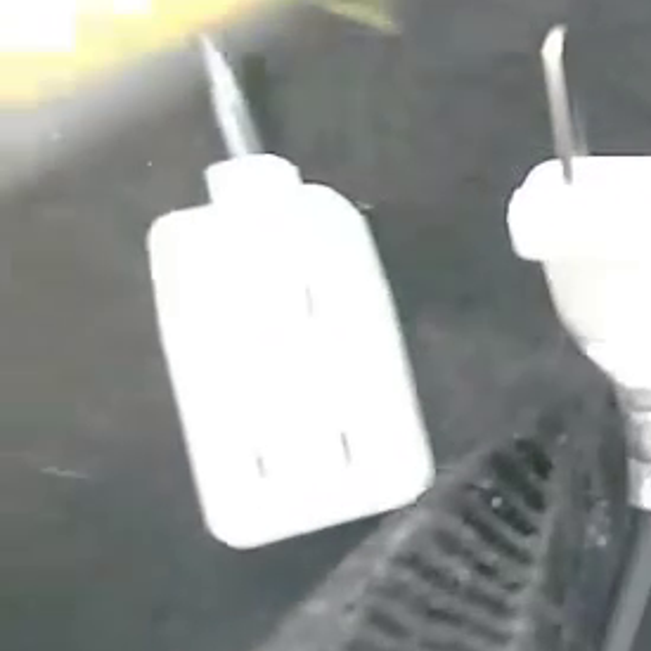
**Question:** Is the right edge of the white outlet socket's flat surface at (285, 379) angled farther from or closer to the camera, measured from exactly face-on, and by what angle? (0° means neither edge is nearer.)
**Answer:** closer by 14 degrees

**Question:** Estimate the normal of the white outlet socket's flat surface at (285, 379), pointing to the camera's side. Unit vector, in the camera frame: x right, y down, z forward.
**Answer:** x=-0.21, y=-0.07, z=-0.97

